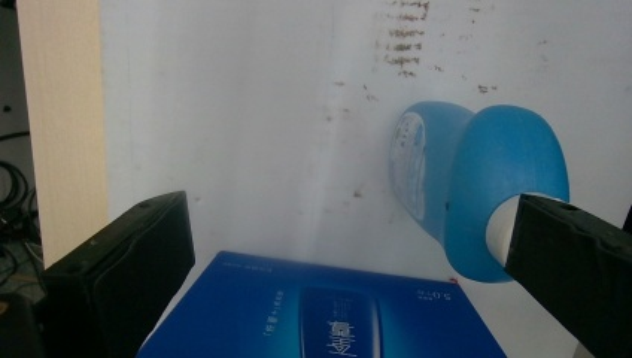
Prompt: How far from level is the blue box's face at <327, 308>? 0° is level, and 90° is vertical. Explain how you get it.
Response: Normal (right, down, forward): (0.13, -0.96, -0.24)
Up: (-0.05, 0.24, -0.97)
Result: 90 deg

